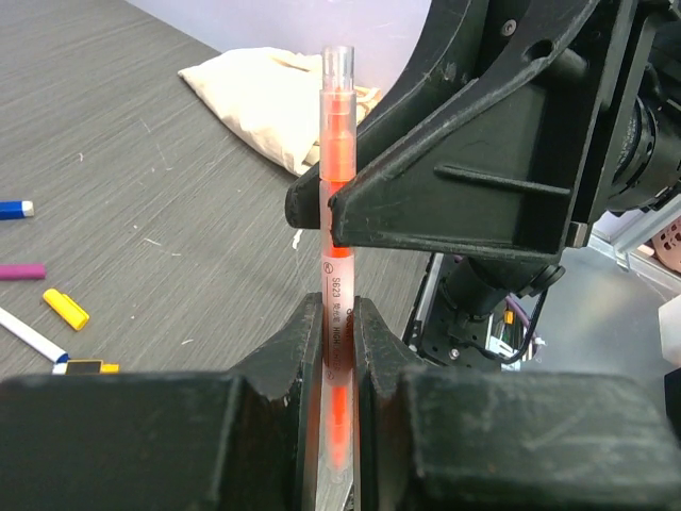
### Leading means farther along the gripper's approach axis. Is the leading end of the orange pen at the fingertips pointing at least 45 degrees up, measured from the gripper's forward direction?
yes

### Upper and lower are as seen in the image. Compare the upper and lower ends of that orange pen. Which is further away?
the lower end

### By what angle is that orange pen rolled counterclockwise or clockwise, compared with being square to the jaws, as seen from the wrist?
1 degree counterclockwise

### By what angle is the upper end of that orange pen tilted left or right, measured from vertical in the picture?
0 degrees

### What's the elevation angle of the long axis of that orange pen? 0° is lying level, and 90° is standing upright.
57 degrees

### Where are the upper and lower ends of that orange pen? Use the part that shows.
(336, 47) and (337, 470)

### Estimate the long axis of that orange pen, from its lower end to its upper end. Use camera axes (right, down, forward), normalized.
[0.00, -0.93, -0.37]

